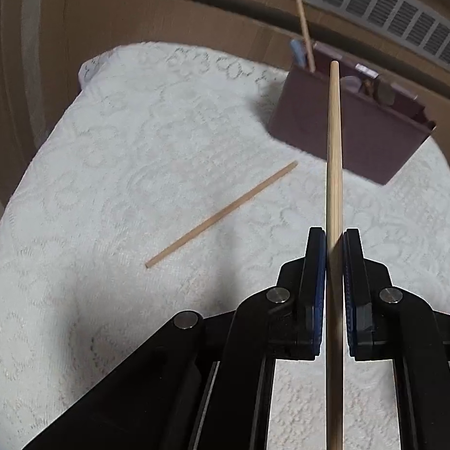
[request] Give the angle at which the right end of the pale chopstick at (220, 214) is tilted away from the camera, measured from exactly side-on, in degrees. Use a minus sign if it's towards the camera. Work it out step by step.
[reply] Ends: right (297, 162); left (145, 266)
Axis, left to right (right, down, forward): x=0.71, y=-0.51, z=0.48
Result: 33
